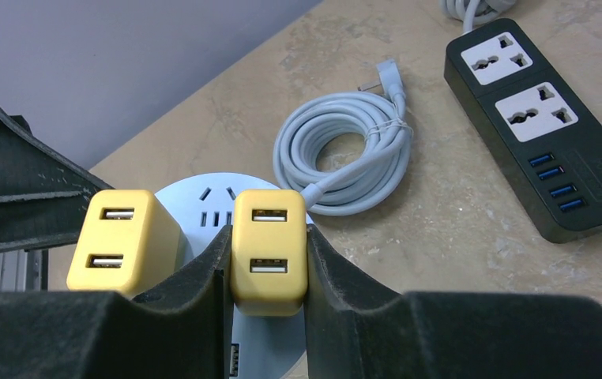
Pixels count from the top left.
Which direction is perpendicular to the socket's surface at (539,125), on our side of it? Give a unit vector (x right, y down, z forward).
[-0.36, -0.34, -0.87]
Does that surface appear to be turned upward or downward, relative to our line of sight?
up
